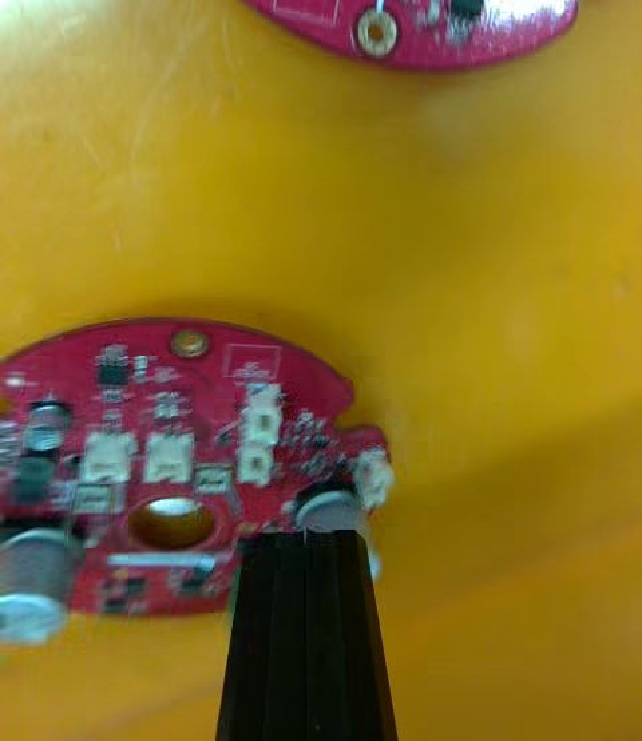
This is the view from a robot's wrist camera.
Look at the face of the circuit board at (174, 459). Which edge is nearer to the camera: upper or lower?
upper
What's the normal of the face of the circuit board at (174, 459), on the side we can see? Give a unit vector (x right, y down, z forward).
x=0.20, y=0.50, z=-0.85
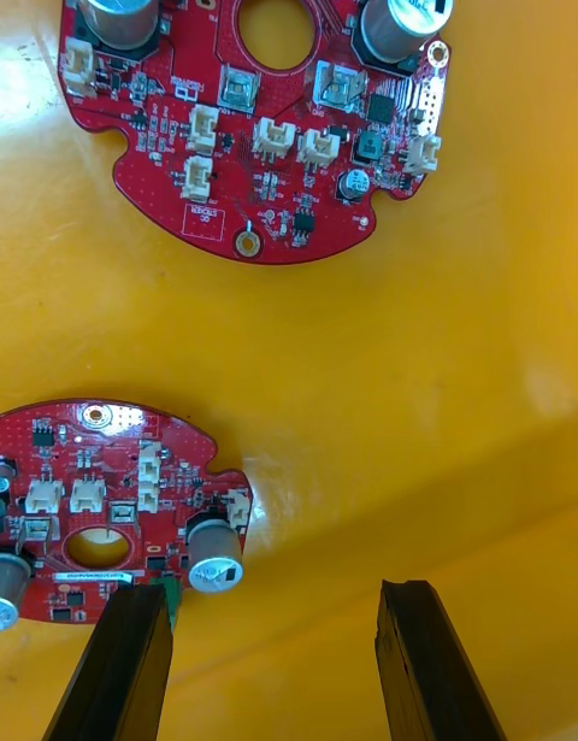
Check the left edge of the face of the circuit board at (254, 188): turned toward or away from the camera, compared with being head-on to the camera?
toward
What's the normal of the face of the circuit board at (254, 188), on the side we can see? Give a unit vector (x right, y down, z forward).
x=0.27, y=0.18, z=-0.95
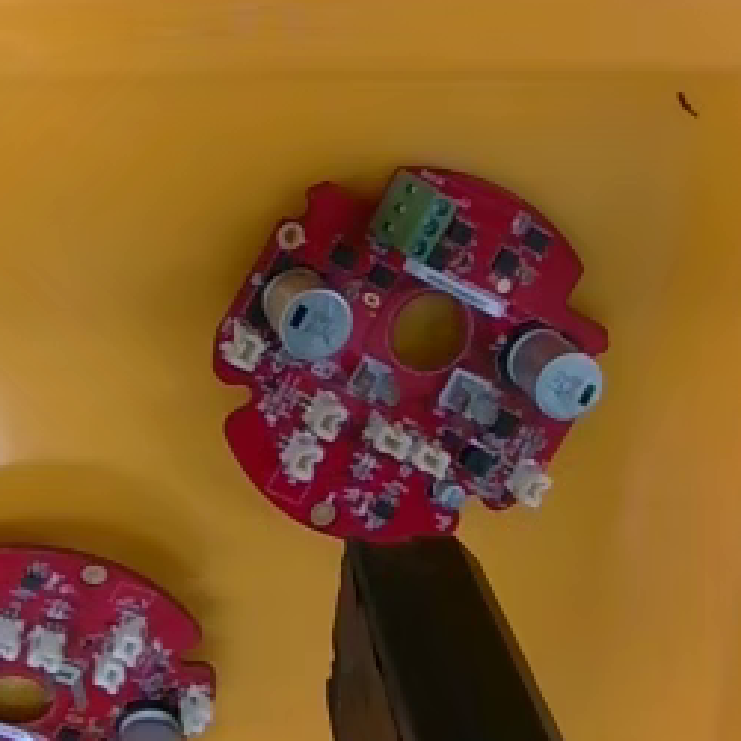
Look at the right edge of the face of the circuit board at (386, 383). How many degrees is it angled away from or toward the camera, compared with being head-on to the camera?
away by 23°
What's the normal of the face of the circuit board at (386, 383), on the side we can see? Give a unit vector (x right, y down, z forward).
x=0.35, y=0.39, z=-0.85
